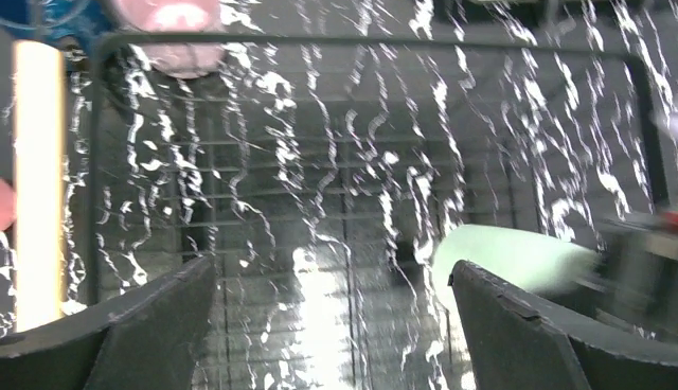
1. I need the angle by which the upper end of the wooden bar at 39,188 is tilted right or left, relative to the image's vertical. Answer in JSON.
{"direction": "none", "degrees": 0}
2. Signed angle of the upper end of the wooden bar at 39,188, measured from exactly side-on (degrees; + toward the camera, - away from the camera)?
-12
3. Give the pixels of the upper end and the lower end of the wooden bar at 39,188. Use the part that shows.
38,42 and 40,329
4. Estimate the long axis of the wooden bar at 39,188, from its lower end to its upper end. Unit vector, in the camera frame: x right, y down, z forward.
x=-0.09, y=-0.98, z=0.17
